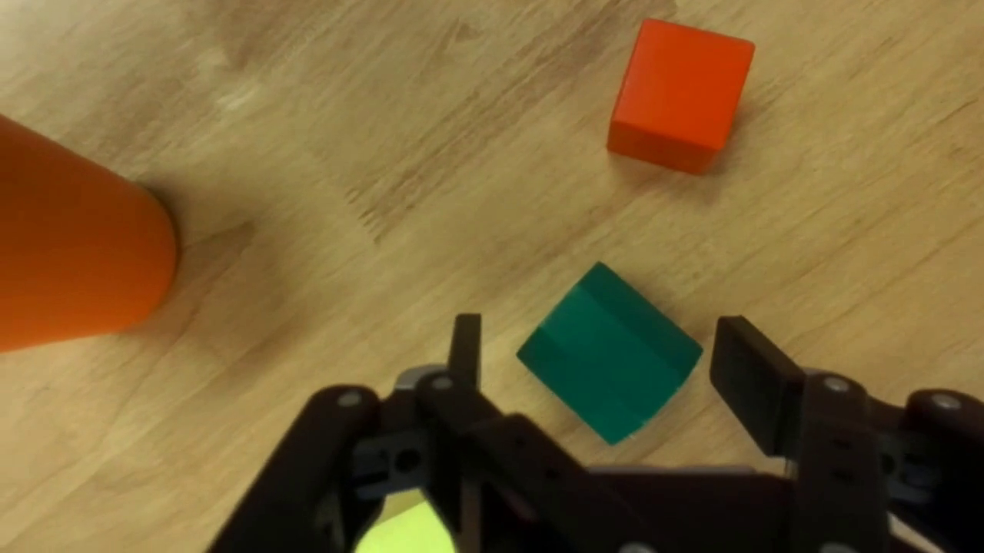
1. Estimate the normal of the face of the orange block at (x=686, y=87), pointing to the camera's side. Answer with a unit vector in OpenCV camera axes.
[-0.15, -0.07, -0.99]
